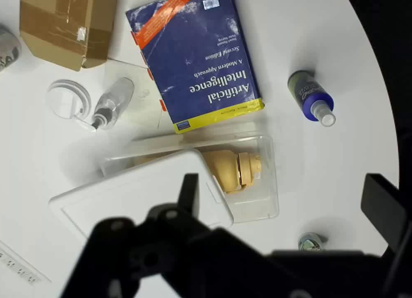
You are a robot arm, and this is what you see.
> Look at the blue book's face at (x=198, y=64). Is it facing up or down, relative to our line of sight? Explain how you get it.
Normal (right, down, forward): (-0.02, 0.49, -0.87)
Result: Down.
